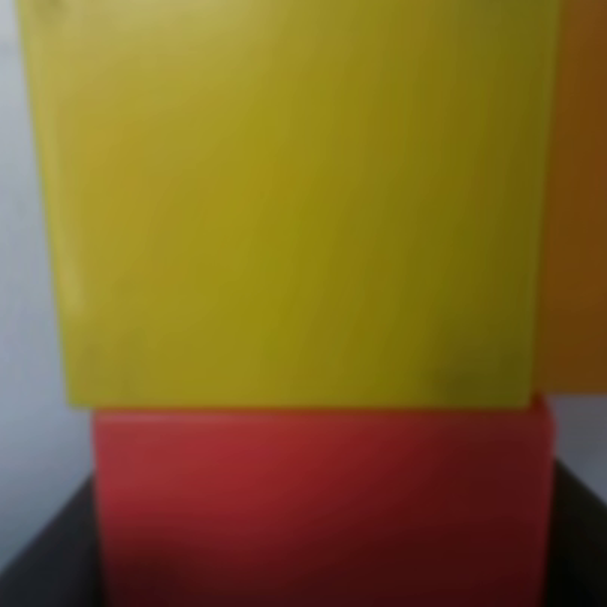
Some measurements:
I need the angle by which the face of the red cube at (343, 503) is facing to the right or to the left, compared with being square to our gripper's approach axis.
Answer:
3 degrees left.
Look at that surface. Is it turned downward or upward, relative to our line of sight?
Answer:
Down.
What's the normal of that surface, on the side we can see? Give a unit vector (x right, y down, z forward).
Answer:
x=-0.02, y=0.34, z=-0.94
